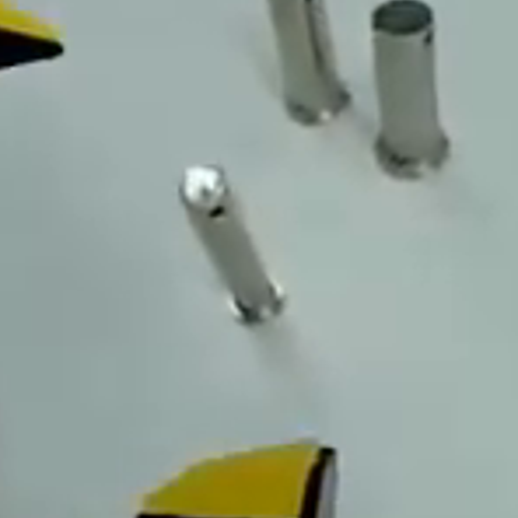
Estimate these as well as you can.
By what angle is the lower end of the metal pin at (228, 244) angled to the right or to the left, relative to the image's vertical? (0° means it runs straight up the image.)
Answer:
to the right by 25°
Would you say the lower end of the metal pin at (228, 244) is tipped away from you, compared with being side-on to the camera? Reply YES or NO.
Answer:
YES
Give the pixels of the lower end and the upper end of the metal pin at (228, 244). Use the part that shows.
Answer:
(266, 320) and (193, 167)
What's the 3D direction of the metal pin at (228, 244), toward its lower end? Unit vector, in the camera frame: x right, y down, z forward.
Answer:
[0.23, 0.53, 0.81]
